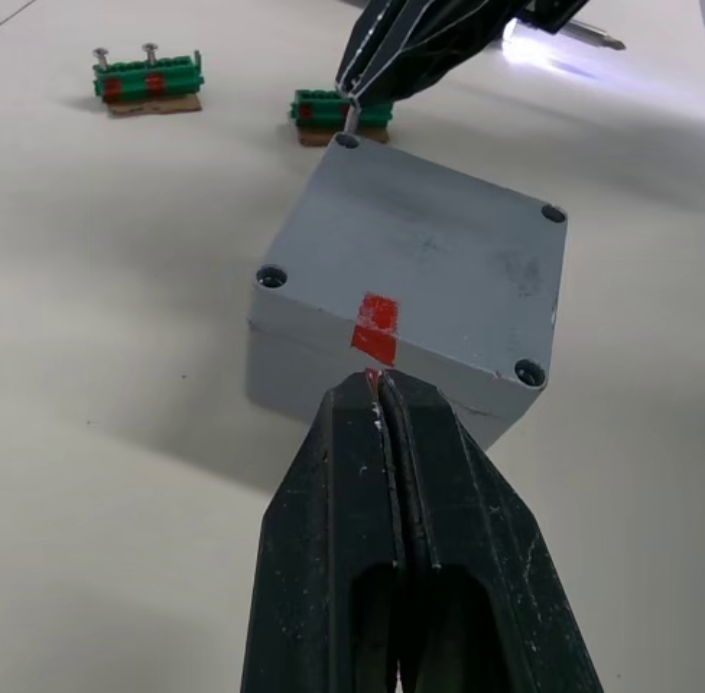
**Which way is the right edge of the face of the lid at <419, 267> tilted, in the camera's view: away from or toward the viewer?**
Away.

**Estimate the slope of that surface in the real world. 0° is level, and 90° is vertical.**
0 degrees.

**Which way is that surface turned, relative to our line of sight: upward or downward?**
Up.

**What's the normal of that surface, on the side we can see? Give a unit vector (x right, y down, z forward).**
[0.22, -0.57, -0.79]

